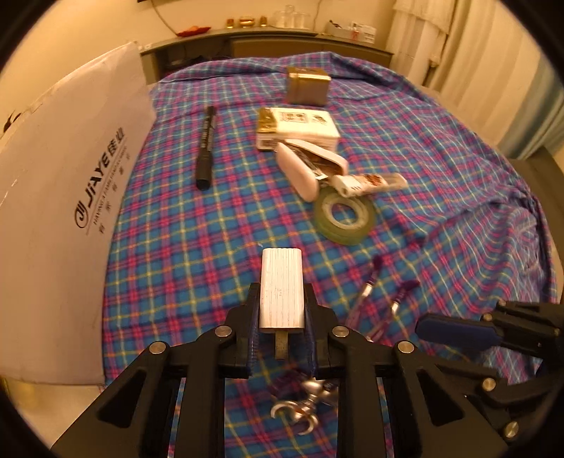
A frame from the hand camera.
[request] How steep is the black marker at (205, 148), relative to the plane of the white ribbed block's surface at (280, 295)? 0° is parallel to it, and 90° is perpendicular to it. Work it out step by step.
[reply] Ends: lower (202, 190); upper (211, 106)
Axis, upper to lower (right, down, forward): (0.18, 0.85, -0.50)
Other normal: (0.03, -0.52, -0.85)
Result: 1°
